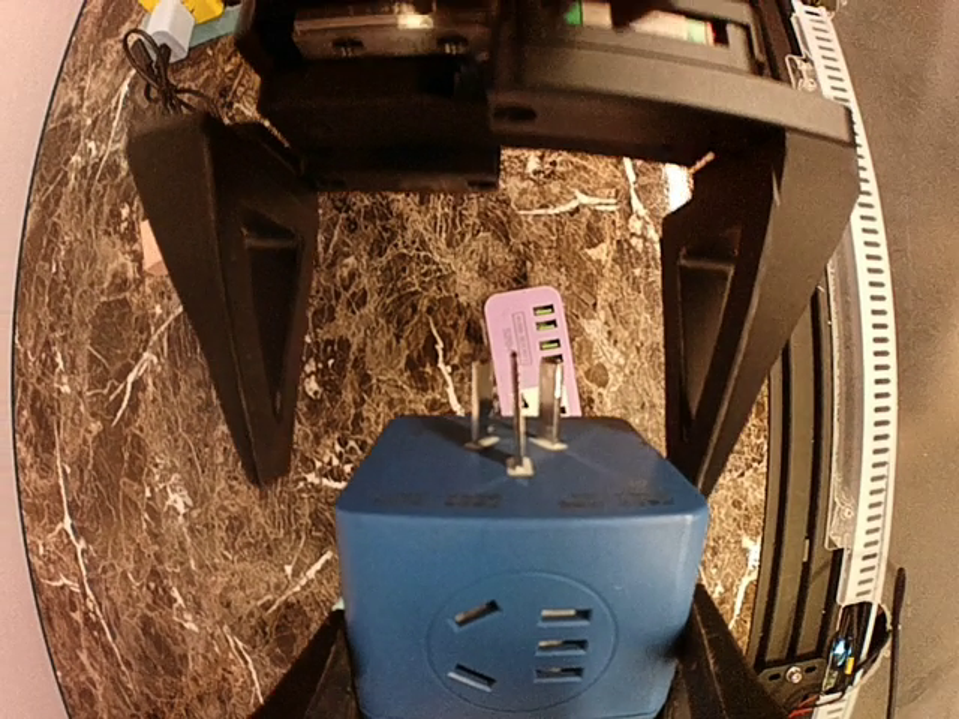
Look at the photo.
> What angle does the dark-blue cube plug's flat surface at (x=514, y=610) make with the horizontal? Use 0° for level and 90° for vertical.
10 deg
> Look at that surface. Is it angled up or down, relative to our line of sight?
Down
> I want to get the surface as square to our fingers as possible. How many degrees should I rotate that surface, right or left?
Turn it 2 deg right
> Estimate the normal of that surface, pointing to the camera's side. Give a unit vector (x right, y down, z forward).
x=-0.02, y=0.13, z=-0.99
